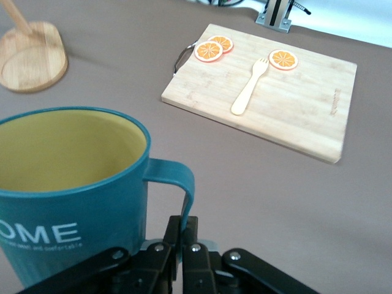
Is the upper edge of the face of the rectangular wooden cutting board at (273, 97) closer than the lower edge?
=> no
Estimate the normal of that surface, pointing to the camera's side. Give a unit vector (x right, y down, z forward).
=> [-0.01, -0.47, -0.88]
